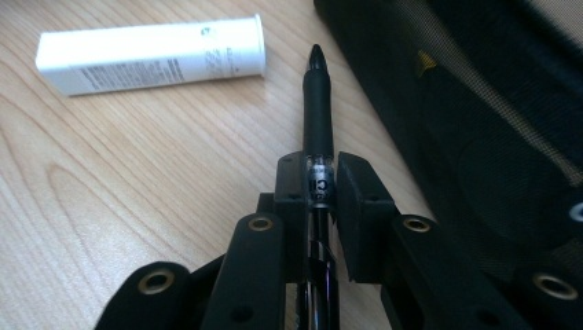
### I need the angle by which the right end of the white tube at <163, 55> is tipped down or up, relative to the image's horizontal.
6 deg up.

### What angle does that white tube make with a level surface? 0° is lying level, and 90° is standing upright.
4 deg.

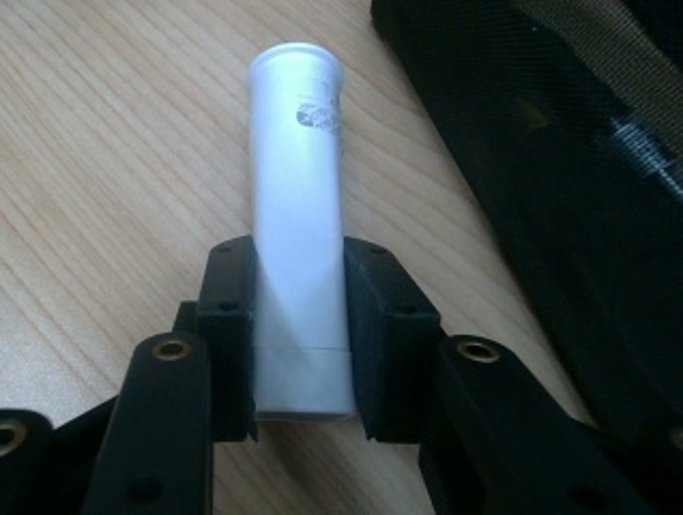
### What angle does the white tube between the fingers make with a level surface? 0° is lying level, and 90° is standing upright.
9 deg.

